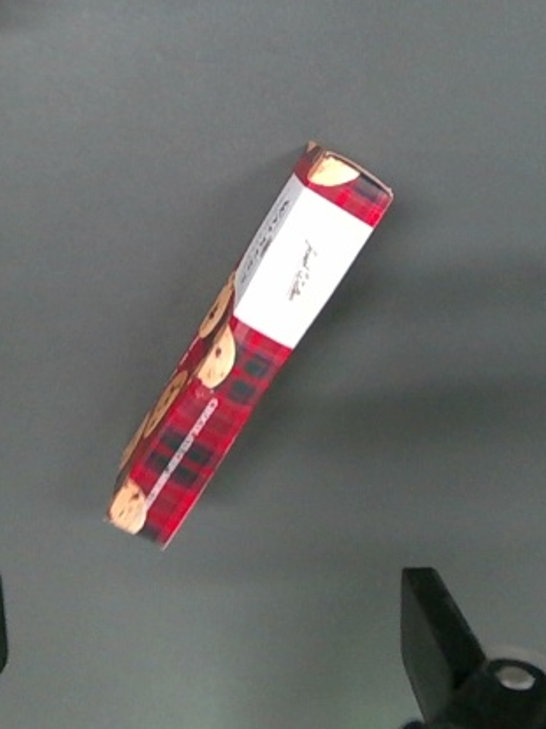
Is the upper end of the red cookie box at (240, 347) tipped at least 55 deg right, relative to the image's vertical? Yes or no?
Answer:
no
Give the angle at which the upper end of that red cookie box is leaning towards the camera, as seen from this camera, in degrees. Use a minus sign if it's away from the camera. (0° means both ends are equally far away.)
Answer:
15
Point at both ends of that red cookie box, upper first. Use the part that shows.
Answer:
(356, 165) and (125, 530)
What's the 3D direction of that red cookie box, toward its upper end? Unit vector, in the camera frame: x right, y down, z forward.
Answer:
(0.53, -0.82, -0.22)
